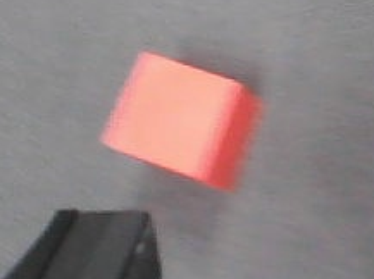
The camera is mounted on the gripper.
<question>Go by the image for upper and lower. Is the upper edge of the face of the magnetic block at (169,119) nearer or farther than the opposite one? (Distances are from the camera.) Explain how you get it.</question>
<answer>Normal (right, down, forward): [-0.33, -0.24, -0.91]
Result: Farther.</answer>
